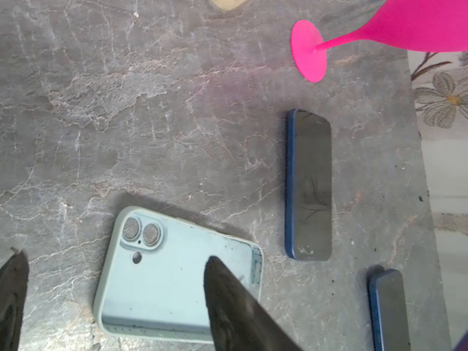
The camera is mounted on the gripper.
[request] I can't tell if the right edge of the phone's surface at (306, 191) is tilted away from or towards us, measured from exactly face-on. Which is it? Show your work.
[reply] Normal (right, down, forward): (0.76, 0.03, -0.65)
Result: away
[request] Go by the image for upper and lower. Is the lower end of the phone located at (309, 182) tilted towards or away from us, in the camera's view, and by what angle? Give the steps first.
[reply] Ends: lower (308, 262); upper (310, 108)
Axis, upper to lower (right, down, forward): (-0.10, 0.99, -0.06)
Result: 4° towards
